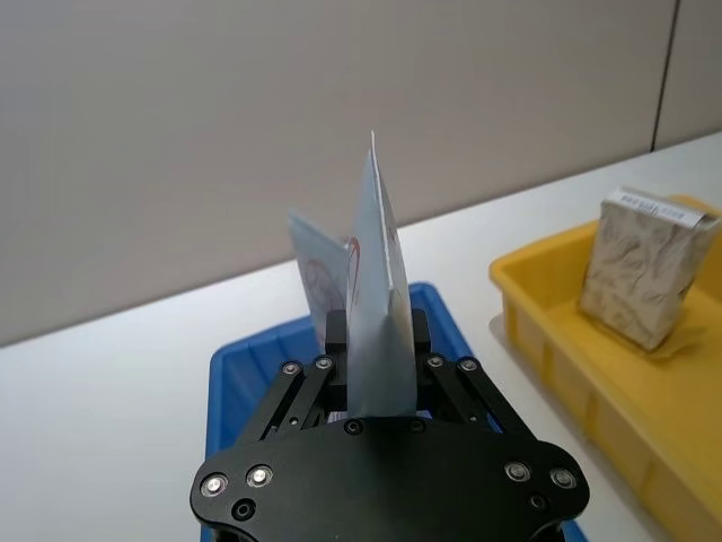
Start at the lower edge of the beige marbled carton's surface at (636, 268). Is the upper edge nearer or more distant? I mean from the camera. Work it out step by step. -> Normal (right, down, forward): [-0.86, 0.37, -0.35]
Result: Nearer.
